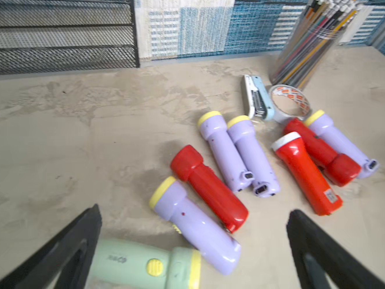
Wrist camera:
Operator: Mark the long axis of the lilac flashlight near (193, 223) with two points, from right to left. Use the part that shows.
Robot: (235, 265) and (157, 187)
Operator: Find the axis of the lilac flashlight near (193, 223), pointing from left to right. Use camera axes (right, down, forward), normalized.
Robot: x=0.77, y=0.63, z=-0.14
